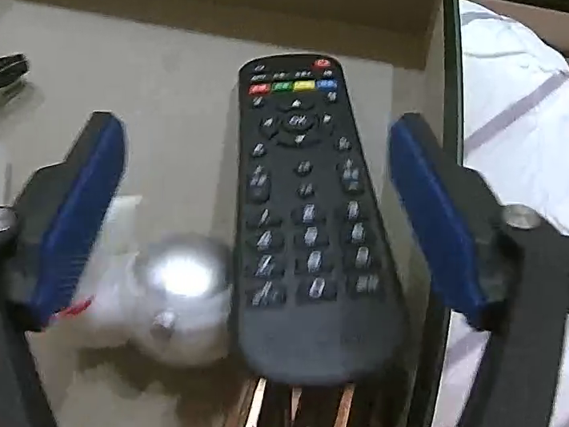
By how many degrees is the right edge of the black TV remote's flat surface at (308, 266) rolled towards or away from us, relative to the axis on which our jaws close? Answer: towards by 7°
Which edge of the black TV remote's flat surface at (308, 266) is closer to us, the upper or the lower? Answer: lower
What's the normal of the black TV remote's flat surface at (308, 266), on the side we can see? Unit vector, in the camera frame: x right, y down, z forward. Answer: x=-0.07, y=-0.62, z=-0.78
